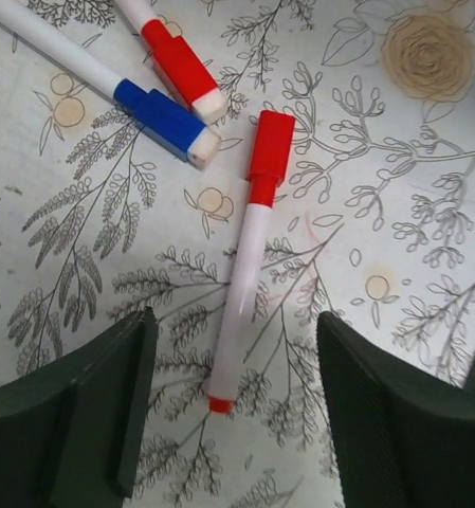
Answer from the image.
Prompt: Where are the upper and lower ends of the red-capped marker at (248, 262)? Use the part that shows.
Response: (279, 112) and (217, 412)

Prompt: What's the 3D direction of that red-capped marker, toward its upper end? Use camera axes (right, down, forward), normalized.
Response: x=0.20, y=-0.97, z=0.10

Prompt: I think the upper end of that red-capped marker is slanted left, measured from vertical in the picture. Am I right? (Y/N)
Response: N

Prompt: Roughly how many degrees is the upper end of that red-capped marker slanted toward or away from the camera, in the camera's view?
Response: away from the camera by 5°

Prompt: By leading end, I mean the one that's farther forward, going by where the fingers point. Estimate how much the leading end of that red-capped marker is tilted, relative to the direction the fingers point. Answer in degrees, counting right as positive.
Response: 14

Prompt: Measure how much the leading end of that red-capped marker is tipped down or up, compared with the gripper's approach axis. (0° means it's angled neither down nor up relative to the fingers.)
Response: up by 35°

